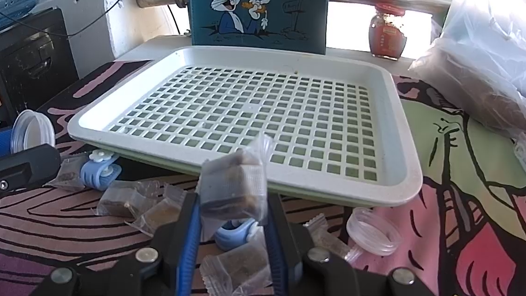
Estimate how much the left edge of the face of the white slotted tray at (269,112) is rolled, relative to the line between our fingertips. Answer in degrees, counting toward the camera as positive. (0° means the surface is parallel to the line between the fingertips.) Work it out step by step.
Normal (right, down, forward): x=0.01, y=-0.80, z=-0.61
Line between the fingertips: x=0.99, y=0.00, z=0.11
Result: -3
